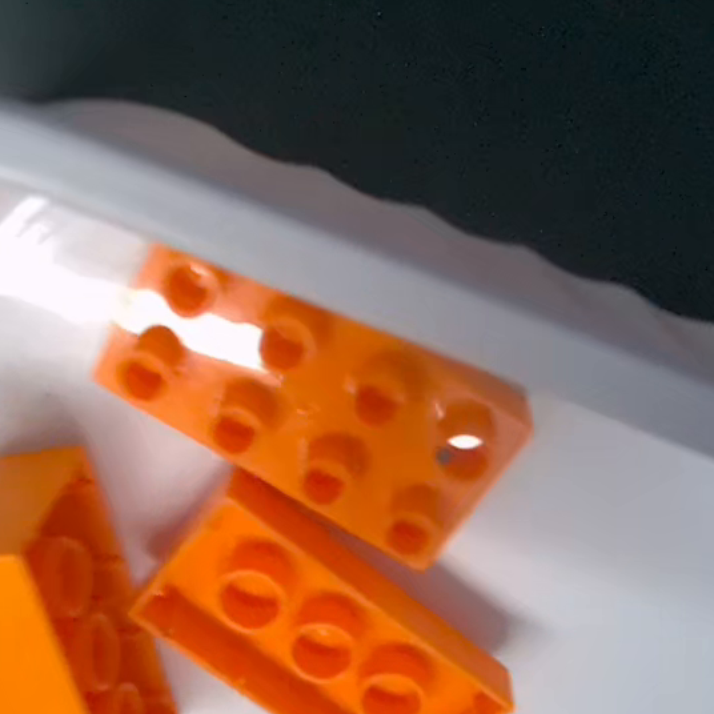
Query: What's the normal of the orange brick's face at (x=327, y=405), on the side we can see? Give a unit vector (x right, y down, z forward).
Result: [-0.06, 0.37, -0.93]
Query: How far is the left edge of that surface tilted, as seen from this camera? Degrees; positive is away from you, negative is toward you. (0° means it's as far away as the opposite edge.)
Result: 6
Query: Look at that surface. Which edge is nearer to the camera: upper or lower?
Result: Upper.
